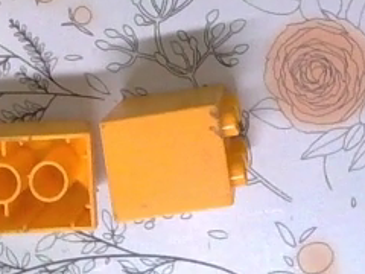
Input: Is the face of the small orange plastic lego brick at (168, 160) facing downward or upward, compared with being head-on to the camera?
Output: downward
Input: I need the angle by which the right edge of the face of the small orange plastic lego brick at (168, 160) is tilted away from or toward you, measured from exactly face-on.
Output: 9 degrees toward me
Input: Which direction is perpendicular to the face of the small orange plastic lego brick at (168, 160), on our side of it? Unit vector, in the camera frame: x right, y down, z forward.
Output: x=-0.13, y=0.29, z=-0.95
